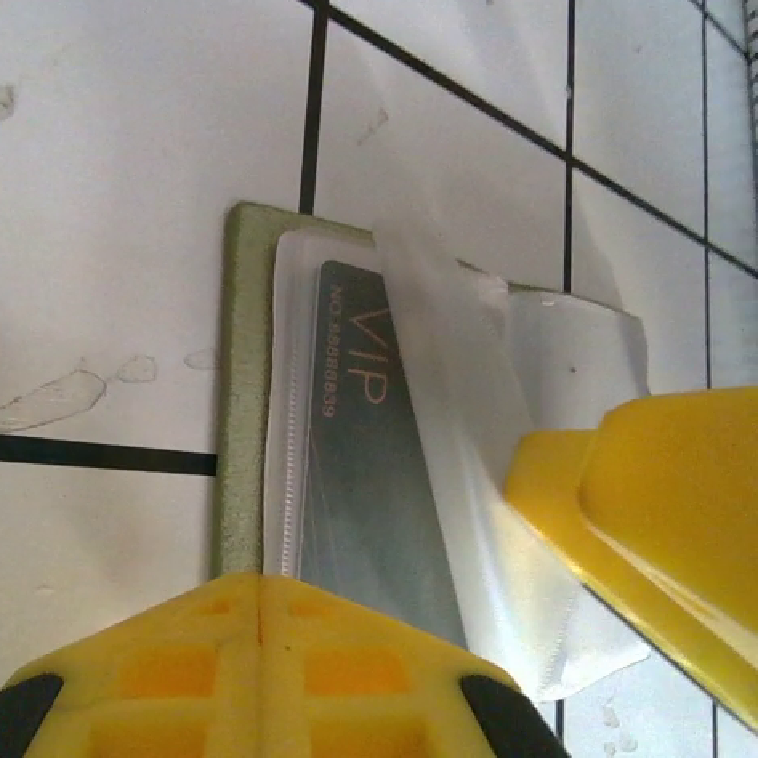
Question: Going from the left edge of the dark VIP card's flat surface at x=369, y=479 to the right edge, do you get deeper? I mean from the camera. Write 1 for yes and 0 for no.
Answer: 1

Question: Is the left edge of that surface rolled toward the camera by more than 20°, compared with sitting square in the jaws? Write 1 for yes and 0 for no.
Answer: 1

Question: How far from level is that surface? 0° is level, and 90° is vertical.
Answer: 4°.

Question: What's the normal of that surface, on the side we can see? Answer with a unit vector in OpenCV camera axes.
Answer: (0.67, -0.06, -0.74)

